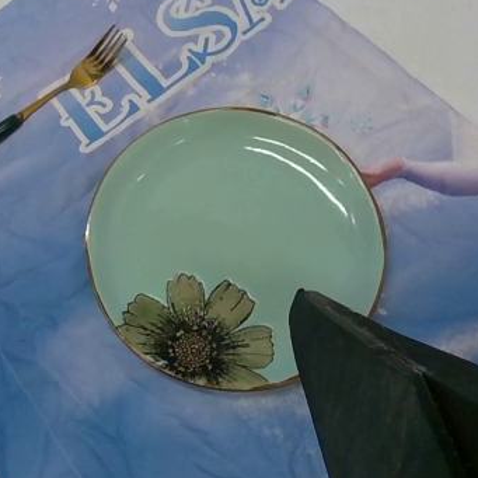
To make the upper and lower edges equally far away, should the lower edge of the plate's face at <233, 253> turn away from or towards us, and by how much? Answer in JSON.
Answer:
{"turn": "away", "degrees": 17}
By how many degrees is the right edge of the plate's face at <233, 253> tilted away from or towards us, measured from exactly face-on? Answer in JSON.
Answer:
{"direction": "away", "degrees": 4}
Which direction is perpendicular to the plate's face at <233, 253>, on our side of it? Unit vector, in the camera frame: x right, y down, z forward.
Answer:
(0.07, -0.32, -0.94)
